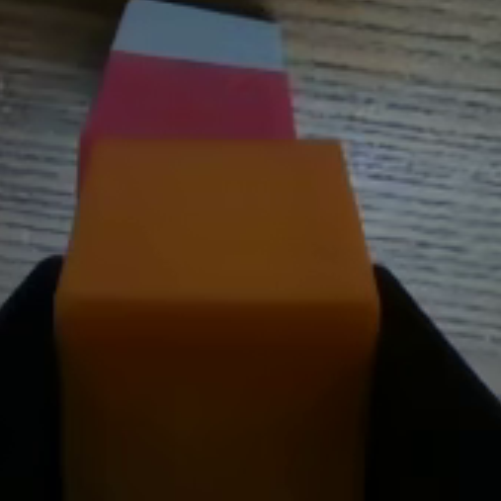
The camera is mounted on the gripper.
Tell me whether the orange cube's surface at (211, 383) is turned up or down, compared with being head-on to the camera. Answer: Down.
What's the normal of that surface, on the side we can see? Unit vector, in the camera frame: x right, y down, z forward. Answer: x=0.02, y=0.48, z=-0.88
